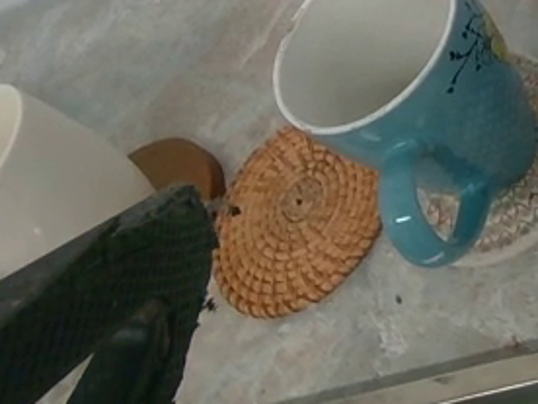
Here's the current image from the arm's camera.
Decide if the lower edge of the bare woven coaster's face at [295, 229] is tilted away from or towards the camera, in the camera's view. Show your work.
Normal (right, down, forward): (-0.63, -0.39, -0.67)
Result: Towards.

